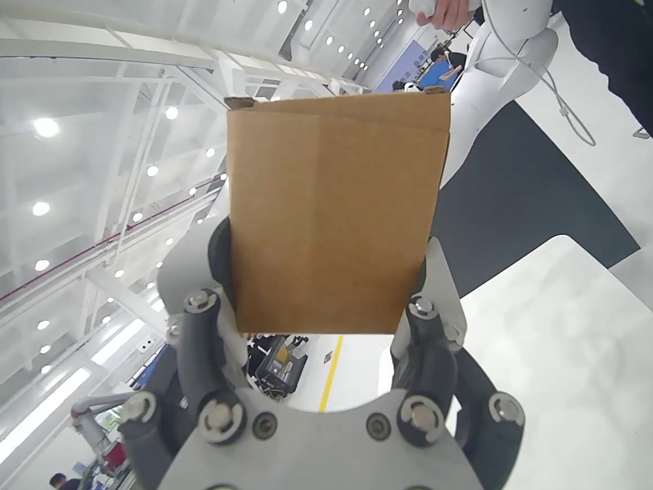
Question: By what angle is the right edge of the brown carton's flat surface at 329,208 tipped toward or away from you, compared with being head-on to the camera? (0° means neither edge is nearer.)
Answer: Away from me by 2°.

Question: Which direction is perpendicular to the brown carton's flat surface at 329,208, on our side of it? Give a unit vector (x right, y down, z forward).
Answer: (0.03, 0.22, -0.98)

